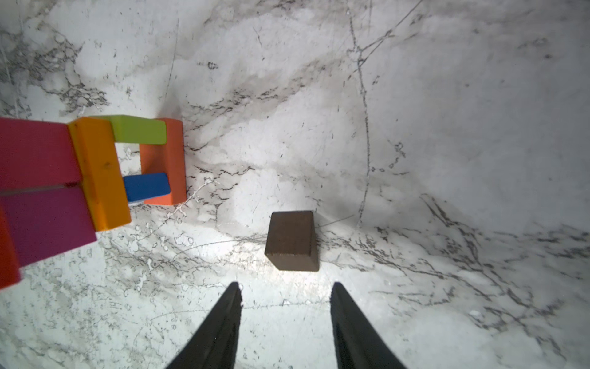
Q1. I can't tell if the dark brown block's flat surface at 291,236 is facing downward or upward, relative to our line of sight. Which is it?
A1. upward

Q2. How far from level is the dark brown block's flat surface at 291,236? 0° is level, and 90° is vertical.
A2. 48 degrees

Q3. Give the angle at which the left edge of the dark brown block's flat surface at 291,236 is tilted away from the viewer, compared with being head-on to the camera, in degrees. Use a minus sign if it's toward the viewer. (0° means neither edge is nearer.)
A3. 19

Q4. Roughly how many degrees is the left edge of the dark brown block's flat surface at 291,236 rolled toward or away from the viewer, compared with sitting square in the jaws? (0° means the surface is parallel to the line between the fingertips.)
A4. away from the viewer by 18 degrees

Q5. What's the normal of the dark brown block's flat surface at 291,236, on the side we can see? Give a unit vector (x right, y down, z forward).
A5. (-0.28, -0.65, -0.71)

